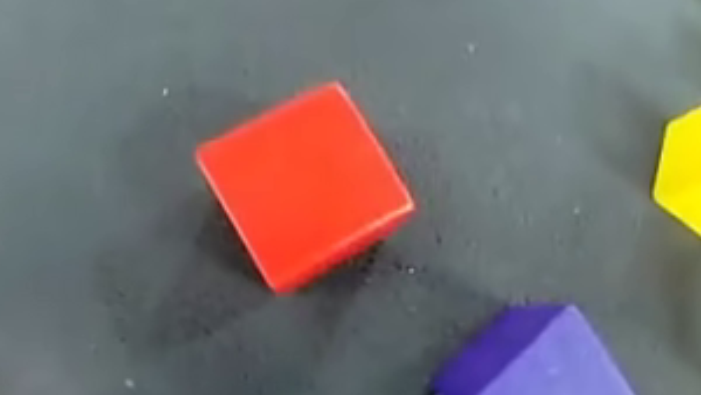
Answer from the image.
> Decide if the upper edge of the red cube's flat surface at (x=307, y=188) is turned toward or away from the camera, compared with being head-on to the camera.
Away
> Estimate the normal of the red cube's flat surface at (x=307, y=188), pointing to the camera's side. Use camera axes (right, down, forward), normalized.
[0.10, -0.25, -0.96]
